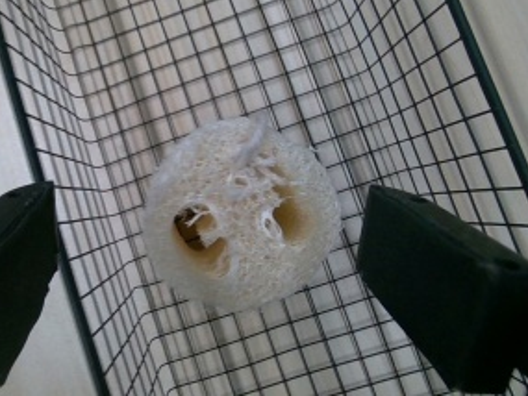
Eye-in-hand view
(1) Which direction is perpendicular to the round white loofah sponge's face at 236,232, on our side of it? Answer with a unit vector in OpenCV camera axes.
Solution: x=0.19, y=0.23, z=-0.95
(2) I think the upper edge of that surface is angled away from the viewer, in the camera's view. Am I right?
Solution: no
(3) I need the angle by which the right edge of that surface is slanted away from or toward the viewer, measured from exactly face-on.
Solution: 8° away
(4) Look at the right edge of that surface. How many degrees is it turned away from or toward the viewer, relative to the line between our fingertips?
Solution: 2° toward
